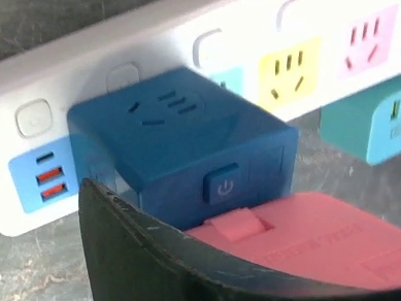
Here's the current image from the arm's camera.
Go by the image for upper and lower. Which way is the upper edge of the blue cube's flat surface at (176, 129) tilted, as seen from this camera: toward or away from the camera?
Away
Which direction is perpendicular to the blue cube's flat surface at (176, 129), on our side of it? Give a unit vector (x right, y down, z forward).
[0.01, -0.80, -0.60]
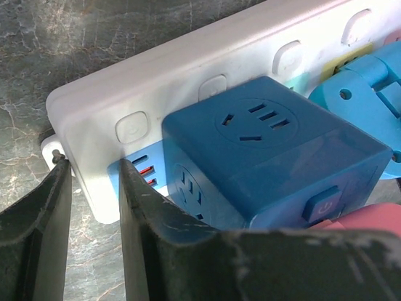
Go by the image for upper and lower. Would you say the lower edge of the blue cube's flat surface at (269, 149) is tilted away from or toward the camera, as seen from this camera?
Toward
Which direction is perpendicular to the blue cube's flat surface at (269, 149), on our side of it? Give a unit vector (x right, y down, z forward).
[-0.02, -0.66, -0.75]
